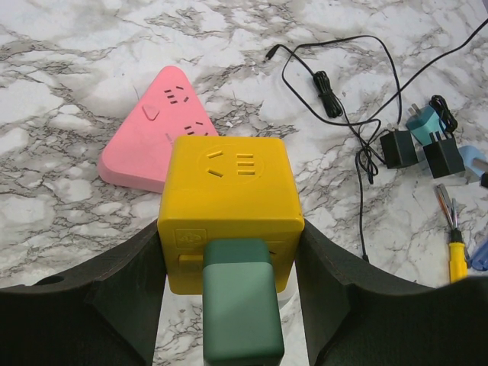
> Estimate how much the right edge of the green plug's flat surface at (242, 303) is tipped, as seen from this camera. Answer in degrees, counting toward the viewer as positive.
-4
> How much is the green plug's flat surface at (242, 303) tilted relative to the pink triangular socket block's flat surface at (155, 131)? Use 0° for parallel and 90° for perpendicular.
34 degrees.
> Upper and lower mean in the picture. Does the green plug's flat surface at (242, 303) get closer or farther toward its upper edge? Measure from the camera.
Farther.
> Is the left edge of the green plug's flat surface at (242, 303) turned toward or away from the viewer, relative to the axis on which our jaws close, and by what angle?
5 degrees toward the viewer.
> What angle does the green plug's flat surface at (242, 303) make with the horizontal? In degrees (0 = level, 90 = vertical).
34 degrees.
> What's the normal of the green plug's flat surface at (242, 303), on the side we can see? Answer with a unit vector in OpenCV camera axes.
x=0.08, y=-0.71, z=-0.70
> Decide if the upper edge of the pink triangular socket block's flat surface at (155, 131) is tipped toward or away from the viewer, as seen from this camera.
Away from the viewer.
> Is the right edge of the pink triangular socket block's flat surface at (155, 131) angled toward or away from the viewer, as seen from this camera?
Away from the viewer.
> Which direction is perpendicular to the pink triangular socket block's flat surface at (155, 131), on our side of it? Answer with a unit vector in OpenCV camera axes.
x=0.49, y=-0.31, z=-0.82
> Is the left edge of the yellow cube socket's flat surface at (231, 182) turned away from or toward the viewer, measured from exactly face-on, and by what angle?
3 degrees toward the viewer.
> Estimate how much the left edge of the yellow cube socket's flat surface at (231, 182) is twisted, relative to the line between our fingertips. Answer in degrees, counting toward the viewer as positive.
4
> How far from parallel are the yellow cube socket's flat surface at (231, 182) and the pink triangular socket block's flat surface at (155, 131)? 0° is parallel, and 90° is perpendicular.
36 degrees.
